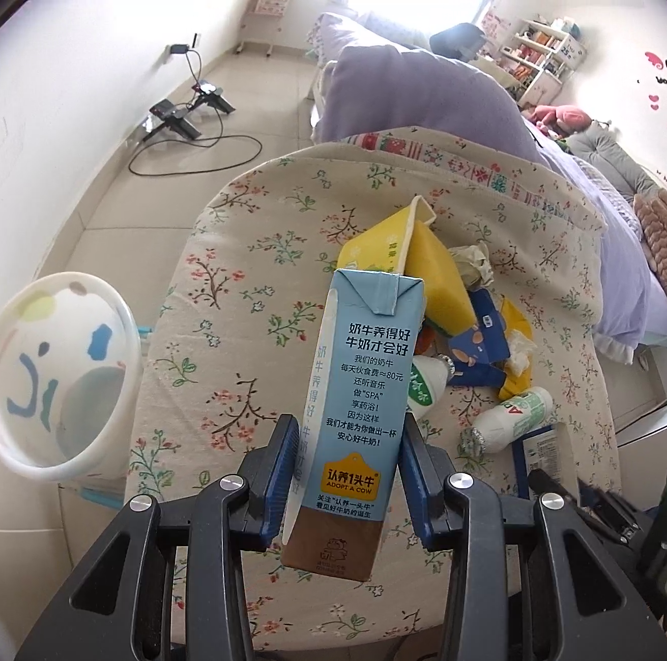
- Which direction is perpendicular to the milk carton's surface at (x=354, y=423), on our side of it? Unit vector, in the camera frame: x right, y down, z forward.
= (-0.11, -0.20, -0.97)
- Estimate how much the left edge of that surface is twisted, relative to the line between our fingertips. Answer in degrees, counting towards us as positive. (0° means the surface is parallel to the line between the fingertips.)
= -4
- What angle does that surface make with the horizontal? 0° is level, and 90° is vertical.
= 30°
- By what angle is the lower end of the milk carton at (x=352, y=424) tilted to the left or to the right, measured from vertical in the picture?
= 11° left
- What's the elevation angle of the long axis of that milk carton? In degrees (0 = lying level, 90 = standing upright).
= 22°
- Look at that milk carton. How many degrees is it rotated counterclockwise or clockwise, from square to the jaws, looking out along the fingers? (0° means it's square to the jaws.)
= 11° CW
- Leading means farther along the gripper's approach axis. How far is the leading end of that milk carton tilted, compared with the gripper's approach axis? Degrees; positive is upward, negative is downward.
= 66
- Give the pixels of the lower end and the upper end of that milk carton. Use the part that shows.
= (x=322, y=575) and (x=379, y=270)
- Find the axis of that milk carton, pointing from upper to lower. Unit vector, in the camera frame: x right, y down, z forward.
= (-0.19, 0.97, -0.18)
